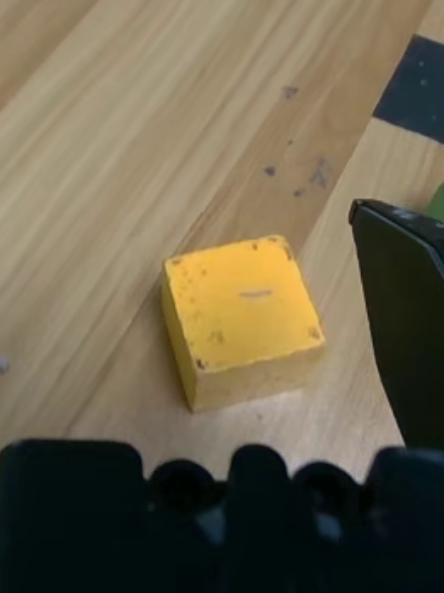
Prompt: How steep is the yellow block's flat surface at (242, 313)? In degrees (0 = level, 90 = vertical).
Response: 1 degree

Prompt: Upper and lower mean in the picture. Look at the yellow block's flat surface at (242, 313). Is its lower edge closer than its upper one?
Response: Yes

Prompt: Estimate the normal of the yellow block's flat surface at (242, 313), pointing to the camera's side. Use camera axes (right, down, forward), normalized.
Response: [0.08, -0.40, -0.92]

